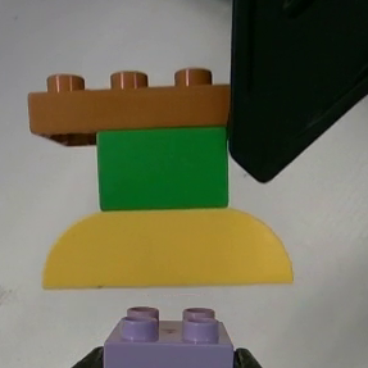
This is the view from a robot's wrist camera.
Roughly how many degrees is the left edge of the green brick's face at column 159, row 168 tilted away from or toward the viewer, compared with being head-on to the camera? 6° away
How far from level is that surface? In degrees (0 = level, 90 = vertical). 22°
